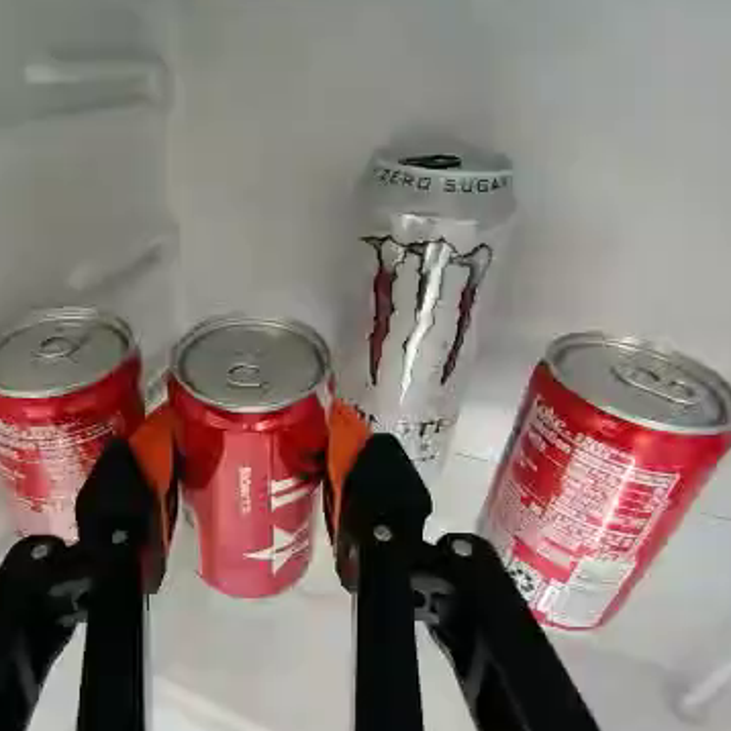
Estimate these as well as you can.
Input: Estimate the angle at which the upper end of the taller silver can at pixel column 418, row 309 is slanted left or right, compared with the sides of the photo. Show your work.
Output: Ends: upper column 449, row 141; lower column 389, row 467
Result: 10 degrees right.
